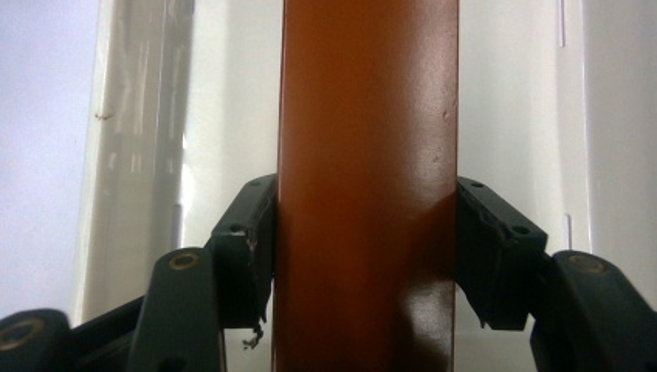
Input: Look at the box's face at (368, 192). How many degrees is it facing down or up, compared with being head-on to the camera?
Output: 0 deg.
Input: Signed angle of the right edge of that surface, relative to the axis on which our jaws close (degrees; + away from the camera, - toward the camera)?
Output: 3
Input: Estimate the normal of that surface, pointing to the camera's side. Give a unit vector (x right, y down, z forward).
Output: (0.06, -0.03, -1.00)
